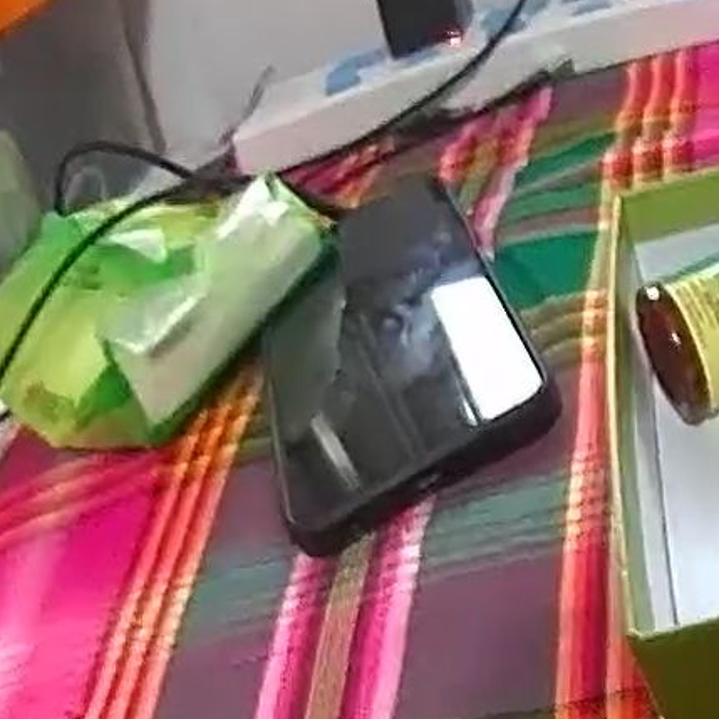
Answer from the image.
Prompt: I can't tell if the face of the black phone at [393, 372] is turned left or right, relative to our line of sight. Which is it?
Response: Left.

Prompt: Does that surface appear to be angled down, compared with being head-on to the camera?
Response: No.

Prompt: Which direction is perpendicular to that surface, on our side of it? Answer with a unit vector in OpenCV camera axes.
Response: [-0.42, -0.78, -0.47]

